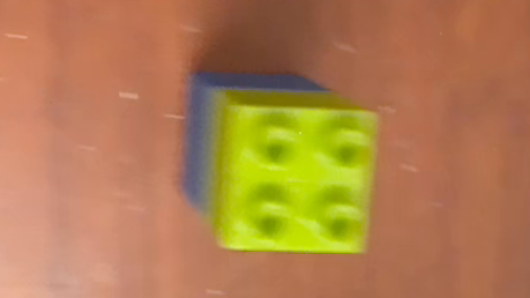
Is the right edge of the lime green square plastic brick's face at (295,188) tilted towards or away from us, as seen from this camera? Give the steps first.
Normal (right, down, forward): x=0.32, y=0.25, z=-0.92
Result: Away.

